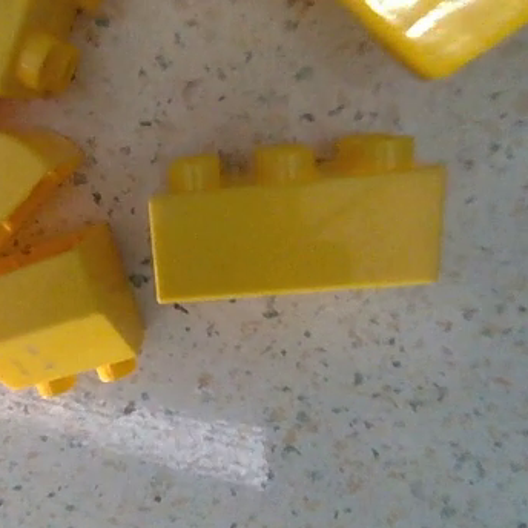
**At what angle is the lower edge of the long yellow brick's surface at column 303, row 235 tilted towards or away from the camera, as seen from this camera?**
away from the camera by 7°

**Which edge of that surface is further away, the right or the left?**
the right edge

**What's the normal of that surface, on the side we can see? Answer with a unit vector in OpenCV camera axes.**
[0.08, 0.17, -0.98]

